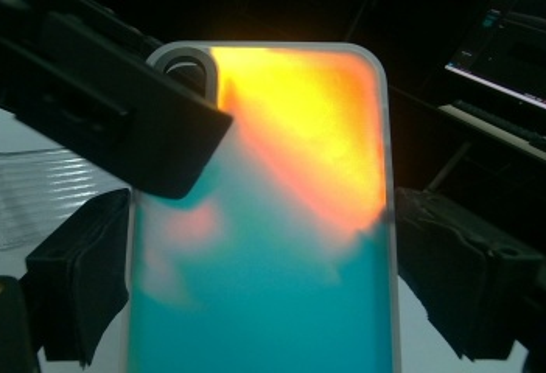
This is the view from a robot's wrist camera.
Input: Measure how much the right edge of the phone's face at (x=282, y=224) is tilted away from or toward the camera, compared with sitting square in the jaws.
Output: 2° toward the camera
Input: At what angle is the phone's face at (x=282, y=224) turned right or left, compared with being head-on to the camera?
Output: 8° right
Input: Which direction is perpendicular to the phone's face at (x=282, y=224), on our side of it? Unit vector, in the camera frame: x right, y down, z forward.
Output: (0.11, -0.07, -0.99)
